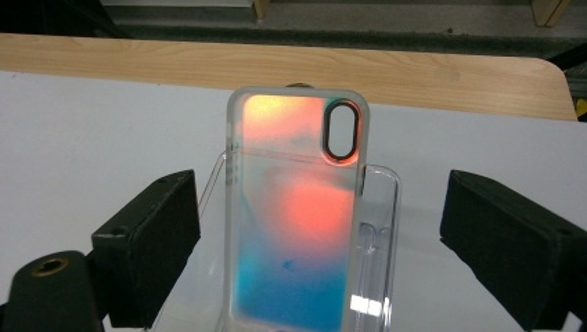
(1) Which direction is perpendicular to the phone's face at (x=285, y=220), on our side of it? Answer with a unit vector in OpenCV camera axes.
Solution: x=-0.24, y=0.14, z=-0.96
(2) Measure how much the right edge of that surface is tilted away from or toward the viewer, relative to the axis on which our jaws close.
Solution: 14° toward
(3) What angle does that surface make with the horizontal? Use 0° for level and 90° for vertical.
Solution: 39°
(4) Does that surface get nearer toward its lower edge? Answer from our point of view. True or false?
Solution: False
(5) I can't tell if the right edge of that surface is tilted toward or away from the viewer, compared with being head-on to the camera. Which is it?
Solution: Toward
